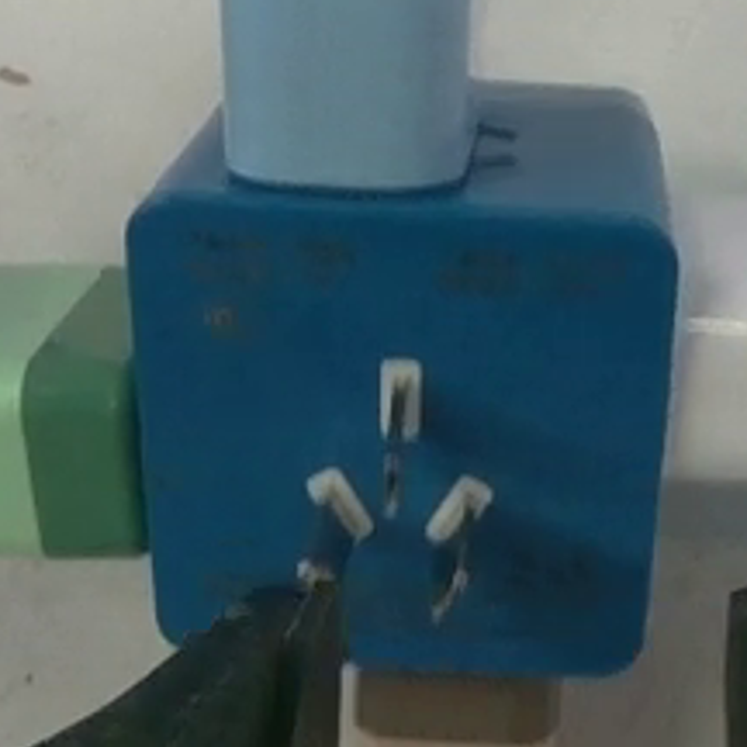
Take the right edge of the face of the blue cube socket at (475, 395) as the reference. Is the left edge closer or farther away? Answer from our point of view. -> Farther away.
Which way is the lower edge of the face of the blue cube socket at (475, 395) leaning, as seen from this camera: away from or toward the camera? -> Away.
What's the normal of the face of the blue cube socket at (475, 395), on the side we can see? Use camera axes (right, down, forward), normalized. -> x=-0.19, y=0.32, z=-0.93
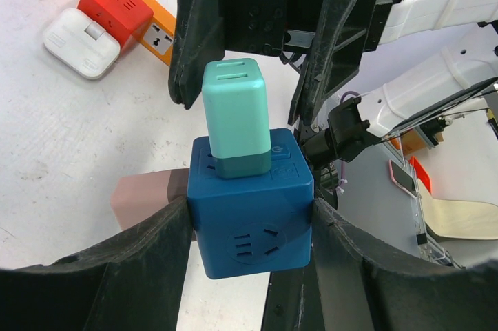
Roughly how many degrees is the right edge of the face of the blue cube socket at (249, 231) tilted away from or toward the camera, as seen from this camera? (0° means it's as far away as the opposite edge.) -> Away by 6°.
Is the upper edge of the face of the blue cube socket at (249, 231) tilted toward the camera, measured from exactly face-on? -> Yes.
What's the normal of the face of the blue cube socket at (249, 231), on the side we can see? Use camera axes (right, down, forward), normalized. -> x=0.08, y=0.46, z=-0.88
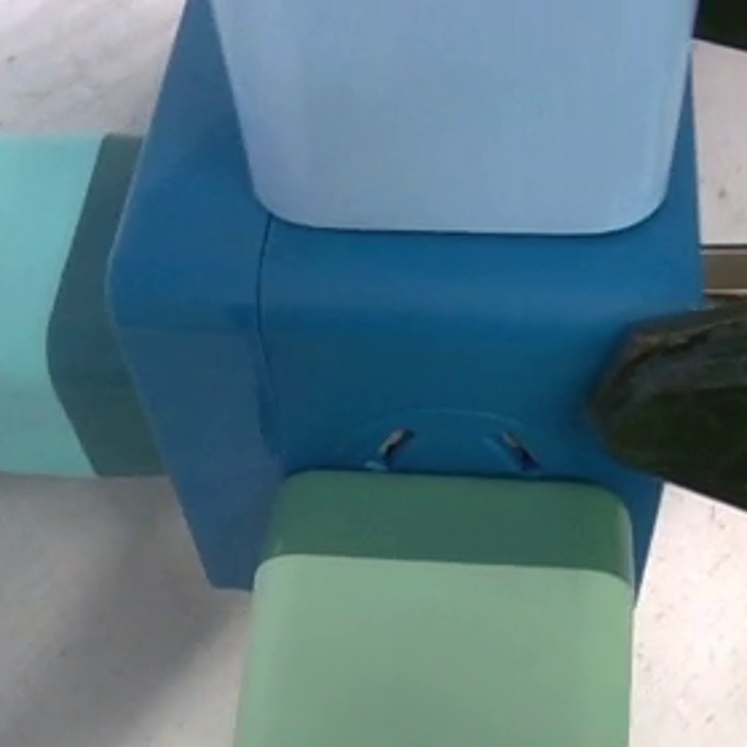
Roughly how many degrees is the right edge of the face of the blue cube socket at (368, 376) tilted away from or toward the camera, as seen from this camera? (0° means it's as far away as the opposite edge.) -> Toward by 9°.
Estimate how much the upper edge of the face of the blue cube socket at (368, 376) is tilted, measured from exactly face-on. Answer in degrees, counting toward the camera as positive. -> 46
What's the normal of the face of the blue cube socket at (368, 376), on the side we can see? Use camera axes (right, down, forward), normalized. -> x=-0.11, y=0.72, z=-0.69
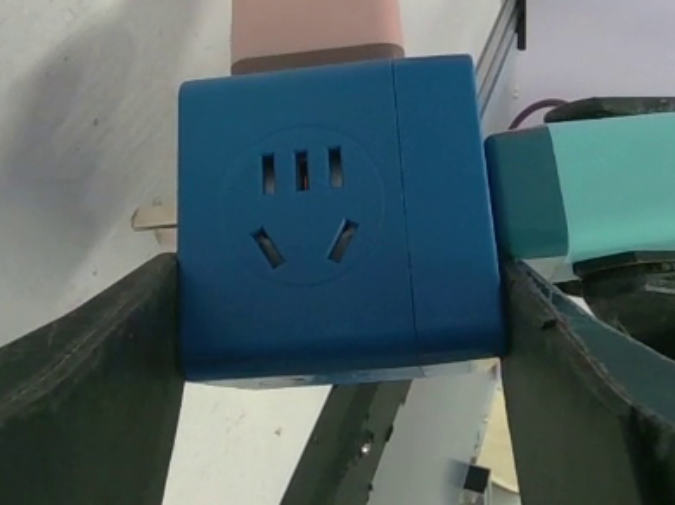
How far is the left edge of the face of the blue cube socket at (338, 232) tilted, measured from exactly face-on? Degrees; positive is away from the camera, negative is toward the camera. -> 5
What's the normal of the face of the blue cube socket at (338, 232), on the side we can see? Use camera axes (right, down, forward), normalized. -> x=-0.09, y=-0.24, z=-0.97
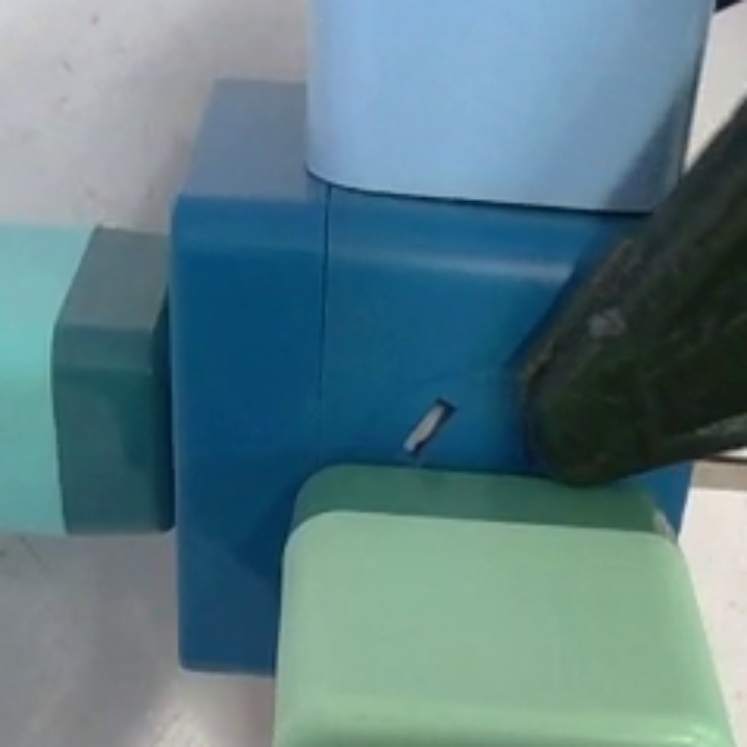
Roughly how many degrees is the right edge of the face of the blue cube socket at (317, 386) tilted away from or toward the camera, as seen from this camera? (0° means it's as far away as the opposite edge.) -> Toward by 10°.
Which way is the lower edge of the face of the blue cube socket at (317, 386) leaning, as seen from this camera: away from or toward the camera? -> Away.
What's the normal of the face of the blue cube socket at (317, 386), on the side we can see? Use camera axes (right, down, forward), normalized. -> x=-0.12, y=0.38, z=-0.92
